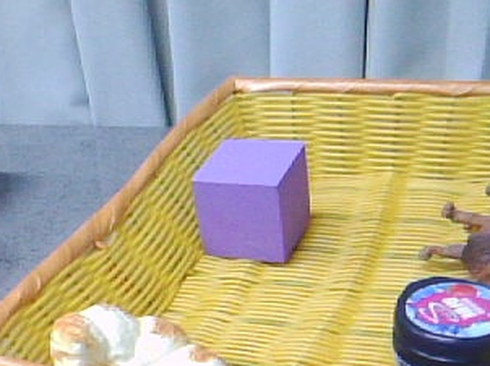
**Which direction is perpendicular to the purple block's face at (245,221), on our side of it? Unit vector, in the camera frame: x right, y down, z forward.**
(-0.32, 0.49, -0.81)

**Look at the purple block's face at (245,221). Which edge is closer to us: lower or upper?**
upper

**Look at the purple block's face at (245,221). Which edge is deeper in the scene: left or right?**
left

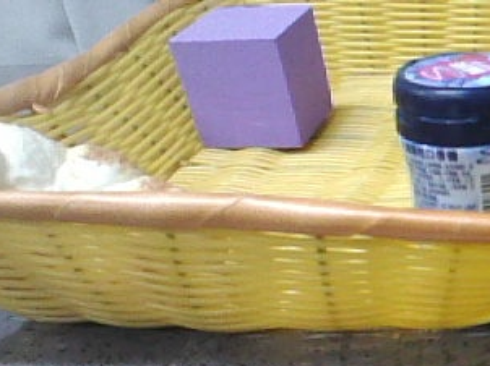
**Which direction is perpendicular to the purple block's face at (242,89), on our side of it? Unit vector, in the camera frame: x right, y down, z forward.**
(-0.36, 0.48, -0.80)

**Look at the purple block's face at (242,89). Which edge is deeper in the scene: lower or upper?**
lower

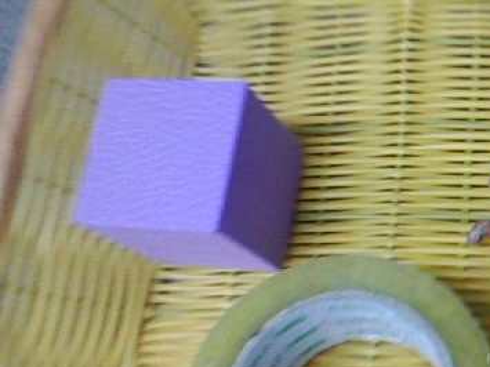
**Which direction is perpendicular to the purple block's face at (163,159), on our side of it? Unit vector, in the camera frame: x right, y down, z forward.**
(-0.39, -0.40, -0.83)

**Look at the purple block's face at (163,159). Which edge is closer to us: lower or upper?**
lower

